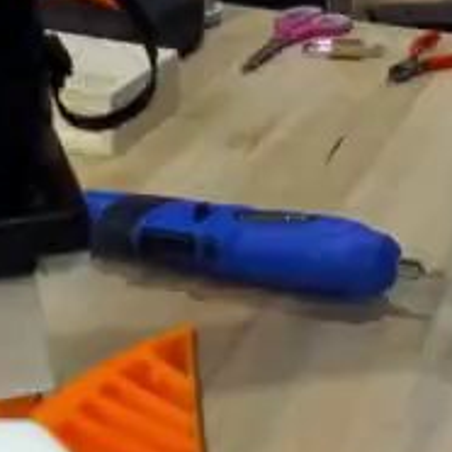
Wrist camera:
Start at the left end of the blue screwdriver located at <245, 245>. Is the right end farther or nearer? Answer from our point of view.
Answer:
nearer
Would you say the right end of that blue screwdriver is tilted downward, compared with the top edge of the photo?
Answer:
yes
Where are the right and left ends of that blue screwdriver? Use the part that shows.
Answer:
<410, 272> and <82, 219>
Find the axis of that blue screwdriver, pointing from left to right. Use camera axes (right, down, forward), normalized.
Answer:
x=0.94, y=0.15, z=-0.31
